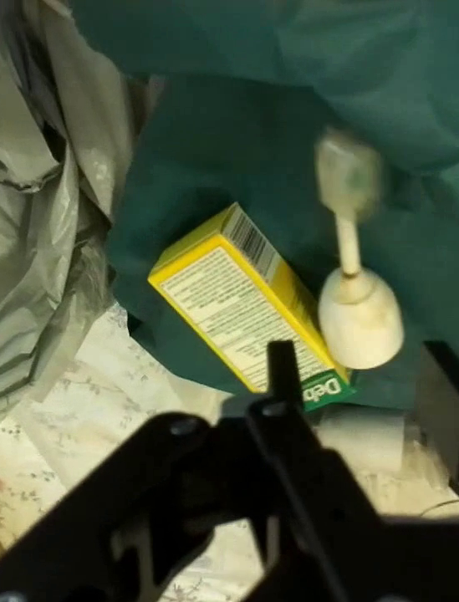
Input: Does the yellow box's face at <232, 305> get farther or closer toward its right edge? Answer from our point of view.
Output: closer
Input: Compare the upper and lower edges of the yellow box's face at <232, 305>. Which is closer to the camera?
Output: the upper edge
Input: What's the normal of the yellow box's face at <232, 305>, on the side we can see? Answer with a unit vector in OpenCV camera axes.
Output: x=-0.19, y=0.59, z=-0.78
